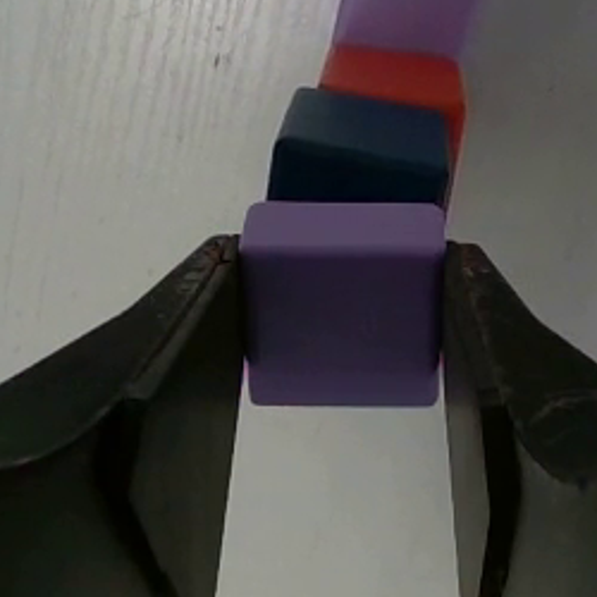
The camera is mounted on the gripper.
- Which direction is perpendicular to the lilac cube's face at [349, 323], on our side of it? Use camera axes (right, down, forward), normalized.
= [-0.08, 0.55, -0.83]
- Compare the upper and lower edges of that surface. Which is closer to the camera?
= upper
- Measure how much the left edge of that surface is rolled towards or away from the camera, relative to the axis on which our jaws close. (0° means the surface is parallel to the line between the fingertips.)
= 0 degrees
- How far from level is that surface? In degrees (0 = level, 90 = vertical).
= 3 degrees
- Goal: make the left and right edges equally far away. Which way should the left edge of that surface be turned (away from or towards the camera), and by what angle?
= turn it towards the camera by 2 degrees
